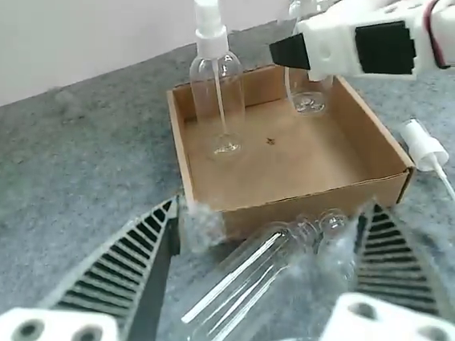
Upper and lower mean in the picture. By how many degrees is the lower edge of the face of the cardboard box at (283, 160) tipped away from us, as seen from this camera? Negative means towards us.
-43
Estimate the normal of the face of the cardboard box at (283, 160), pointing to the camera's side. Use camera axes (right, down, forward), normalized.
(-0.09, -0.66, -0.75)
